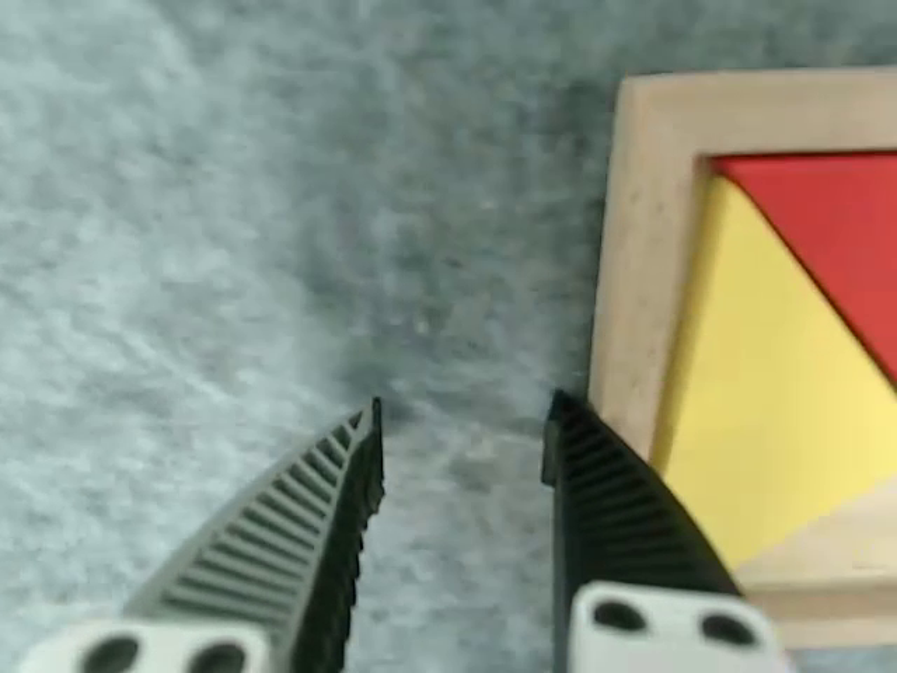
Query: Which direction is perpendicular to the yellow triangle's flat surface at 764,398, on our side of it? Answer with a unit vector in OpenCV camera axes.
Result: (0.03, 0.48, -0.88)
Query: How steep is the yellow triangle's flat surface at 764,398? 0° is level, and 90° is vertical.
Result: 1 degree
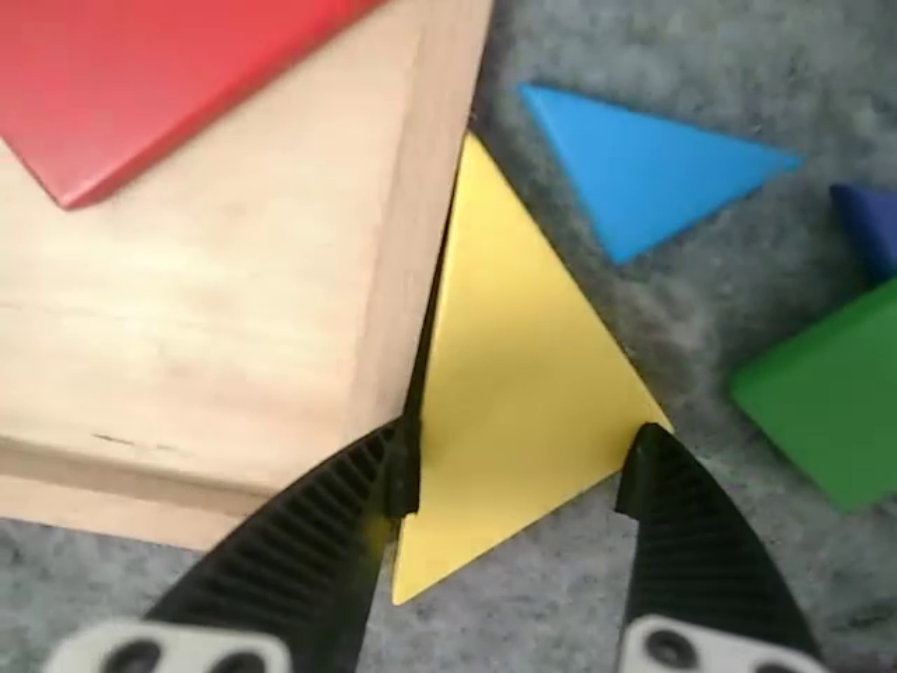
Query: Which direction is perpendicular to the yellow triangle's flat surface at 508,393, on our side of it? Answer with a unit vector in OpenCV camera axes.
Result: (0.02, 0.31, -0.95)
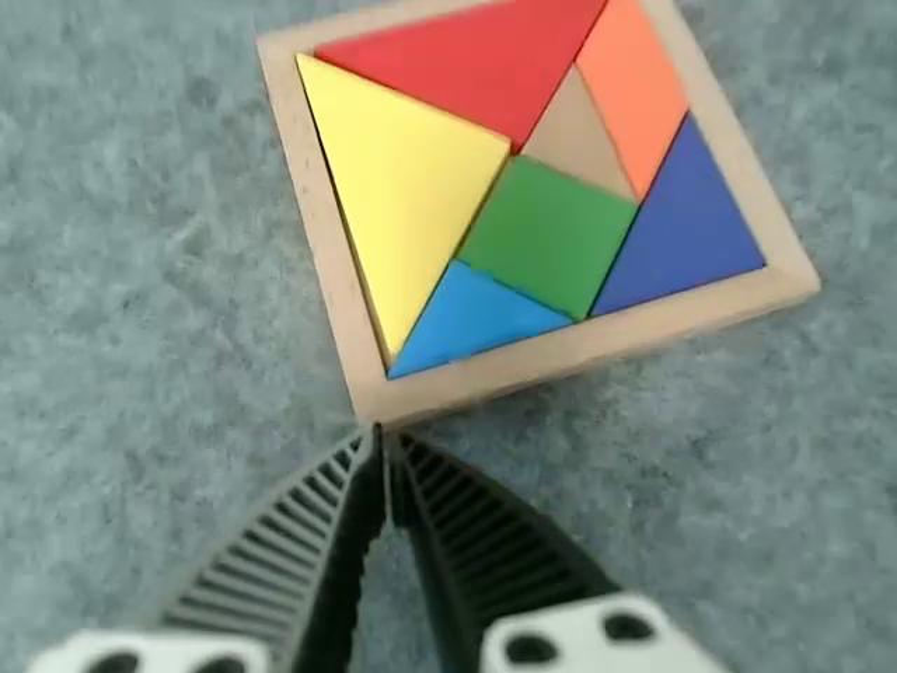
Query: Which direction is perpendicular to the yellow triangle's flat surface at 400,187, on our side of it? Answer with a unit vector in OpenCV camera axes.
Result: (0.00, -0.26, -0.96)
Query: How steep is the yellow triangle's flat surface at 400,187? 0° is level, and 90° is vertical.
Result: 2 degrees
